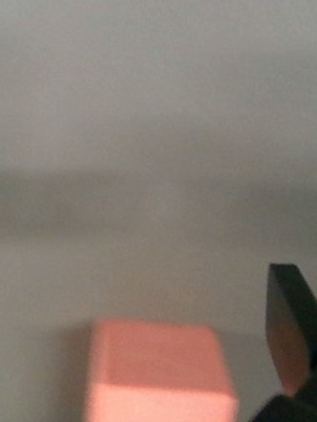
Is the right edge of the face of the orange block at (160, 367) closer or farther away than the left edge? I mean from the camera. farther away
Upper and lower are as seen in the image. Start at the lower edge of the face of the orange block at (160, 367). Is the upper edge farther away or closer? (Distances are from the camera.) farther away
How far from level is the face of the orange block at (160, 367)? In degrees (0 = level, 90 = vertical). 82°
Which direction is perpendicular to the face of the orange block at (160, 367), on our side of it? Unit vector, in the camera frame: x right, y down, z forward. x=0.12, y=-0.94, z=-0.31
